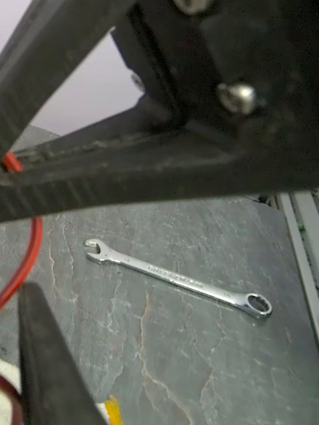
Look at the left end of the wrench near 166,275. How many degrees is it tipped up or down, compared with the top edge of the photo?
19° up

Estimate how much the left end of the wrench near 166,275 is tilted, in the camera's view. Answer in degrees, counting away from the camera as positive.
-13

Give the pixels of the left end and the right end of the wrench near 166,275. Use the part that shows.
83,246 and 271,312

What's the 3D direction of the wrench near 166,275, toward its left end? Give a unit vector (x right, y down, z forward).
(-0.95, -0.24, -0.18)

